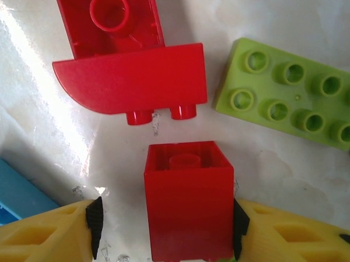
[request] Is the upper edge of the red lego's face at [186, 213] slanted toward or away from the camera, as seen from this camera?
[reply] Toward.
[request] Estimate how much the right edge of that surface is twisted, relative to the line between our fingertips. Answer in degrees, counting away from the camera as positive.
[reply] -1
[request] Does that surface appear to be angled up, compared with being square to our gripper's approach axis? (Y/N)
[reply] Y
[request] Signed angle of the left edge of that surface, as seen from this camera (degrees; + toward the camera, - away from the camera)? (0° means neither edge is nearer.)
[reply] 5
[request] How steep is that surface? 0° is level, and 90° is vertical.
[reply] 2°.
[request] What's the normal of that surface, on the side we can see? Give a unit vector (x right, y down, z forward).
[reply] [0.04, 0.22, -0.98]
